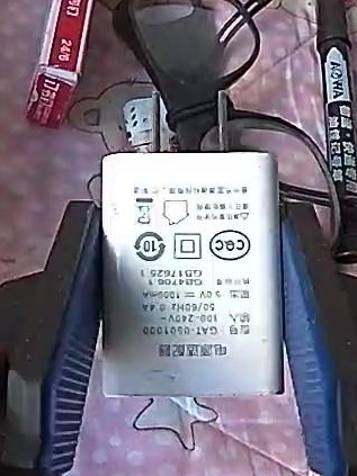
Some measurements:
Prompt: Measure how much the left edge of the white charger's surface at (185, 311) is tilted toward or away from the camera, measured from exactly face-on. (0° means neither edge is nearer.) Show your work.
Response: Normal (right, down, forward): x=-0.05, y=0.07, z=-1.00
Result: Away from the camera by 2 deg.

